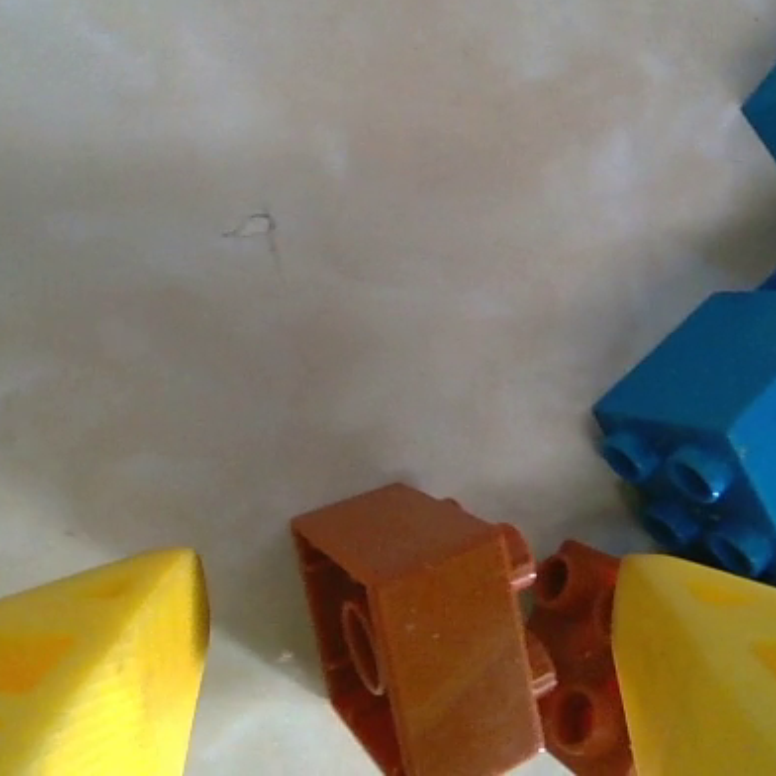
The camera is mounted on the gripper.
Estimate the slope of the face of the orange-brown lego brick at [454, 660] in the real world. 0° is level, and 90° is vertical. 4°
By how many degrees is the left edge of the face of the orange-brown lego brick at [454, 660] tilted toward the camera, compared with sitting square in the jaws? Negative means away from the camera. 23
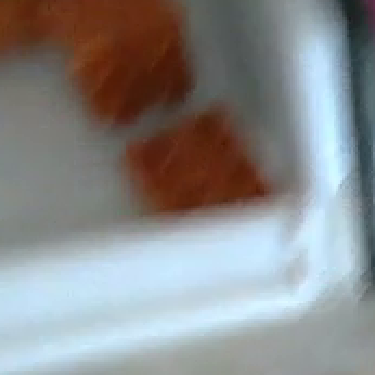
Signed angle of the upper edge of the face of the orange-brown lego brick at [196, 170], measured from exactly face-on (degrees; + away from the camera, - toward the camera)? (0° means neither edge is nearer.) 28
